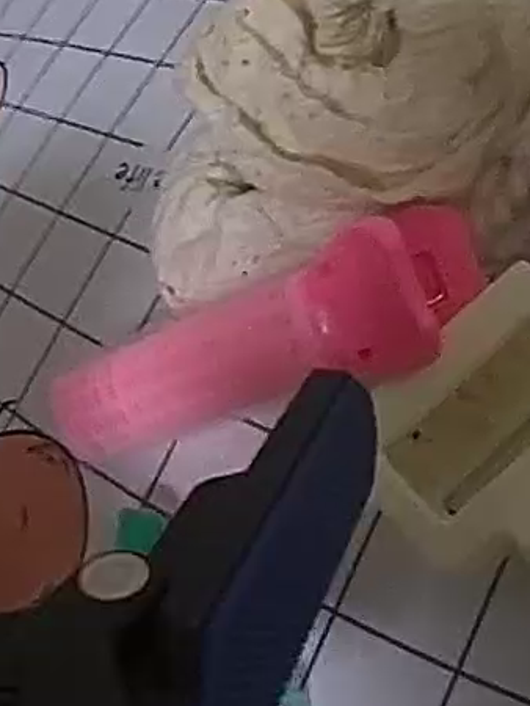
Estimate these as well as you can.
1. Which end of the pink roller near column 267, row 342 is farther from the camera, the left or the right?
the left end
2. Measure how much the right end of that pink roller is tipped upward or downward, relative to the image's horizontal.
22 degrees upward
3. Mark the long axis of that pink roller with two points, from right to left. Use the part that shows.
column 480, row 253 and column 56, row 427
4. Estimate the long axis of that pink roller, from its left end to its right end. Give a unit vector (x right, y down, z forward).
(0.72, -0.30, -0.62)
